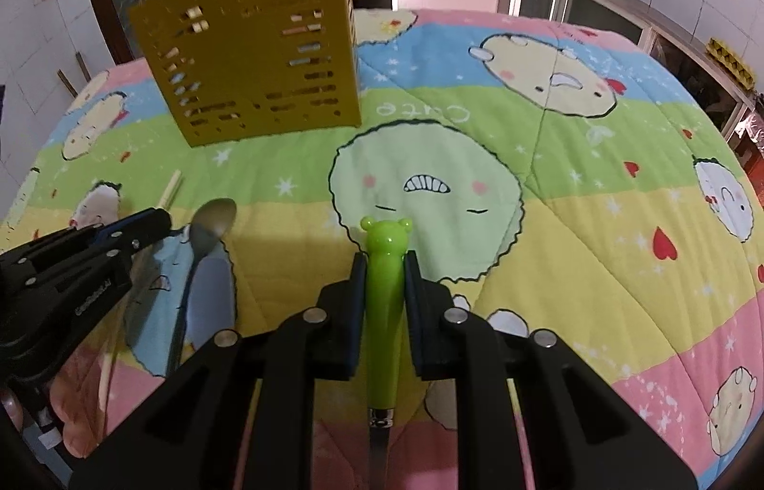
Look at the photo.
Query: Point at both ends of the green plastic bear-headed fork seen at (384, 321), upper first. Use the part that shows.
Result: (387, 217) and (381, 422)
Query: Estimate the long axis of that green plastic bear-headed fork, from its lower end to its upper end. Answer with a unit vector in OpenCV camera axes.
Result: (0.03, -1.00, 0.06)
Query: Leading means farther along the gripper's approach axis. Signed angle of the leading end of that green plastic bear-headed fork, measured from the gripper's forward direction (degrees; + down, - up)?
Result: -60
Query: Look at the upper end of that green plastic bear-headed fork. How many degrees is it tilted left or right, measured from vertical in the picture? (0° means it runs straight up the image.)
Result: 2 degrees right
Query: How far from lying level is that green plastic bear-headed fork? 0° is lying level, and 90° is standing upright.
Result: 22 degrees
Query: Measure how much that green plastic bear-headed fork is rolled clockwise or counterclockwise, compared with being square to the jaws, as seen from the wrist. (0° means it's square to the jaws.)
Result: 2 degrees clockwise
